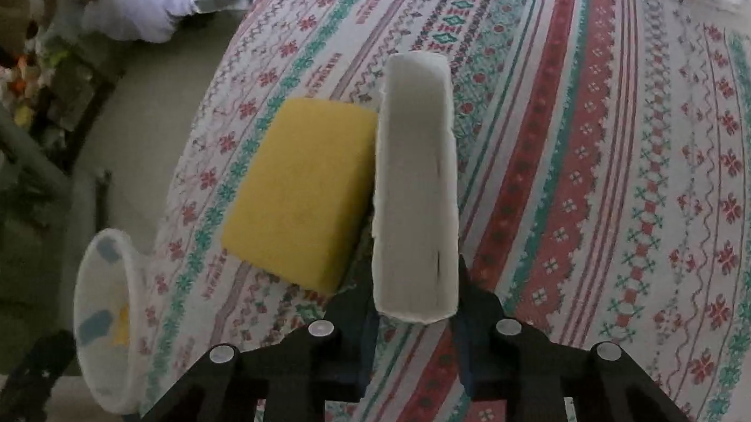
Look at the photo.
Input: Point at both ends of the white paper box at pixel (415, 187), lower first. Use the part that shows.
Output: (417, 322) and (412, 51)
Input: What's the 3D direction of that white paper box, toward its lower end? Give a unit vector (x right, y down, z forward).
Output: [-0.02, 0.97, -0.23]
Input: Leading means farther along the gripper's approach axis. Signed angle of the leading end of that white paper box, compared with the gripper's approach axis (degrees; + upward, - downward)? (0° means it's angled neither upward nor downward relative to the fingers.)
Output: 57
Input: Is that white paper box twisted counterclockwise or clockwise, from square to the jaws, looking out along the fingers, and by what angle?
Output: 1 deg CCW
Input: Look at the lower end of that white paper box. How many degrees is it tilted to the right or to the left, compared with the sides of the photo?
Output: 1 deg right
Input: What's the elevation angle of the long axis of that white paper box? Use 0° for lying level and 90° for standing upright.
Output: 4 deg
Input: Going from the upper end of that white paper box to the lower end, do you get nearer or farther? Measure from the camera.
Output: Nearer
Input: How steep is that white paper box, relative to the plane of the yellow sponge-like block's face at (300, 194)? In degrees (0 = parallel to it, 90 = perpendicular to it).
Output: 3 deg
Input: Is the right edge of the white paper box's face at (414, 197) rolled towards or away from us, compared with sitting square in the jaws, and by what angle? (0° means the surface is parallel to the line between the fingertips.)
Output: 5 deg towards
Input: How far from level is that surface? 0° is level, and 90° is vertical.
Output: 9 deg
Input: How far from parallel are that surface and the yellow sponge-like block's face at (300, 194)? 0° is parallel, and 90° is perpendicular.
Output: 8 deg
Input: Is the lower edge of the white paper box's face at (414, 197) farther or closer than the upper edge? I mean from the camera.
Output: Closer
